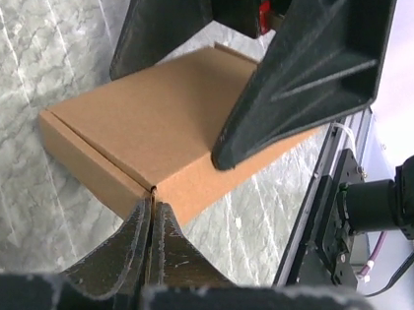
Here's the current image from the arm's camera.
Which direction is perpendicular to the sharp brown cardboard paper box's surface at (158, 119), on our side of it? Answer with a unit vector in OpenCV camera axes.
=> [0.13, -0.78, -0.61]
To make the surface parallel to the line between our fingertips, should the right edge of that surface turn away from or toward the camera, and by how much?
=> Turn it toward the camera by 4°.
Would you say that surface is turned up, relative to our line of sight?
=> Yes.
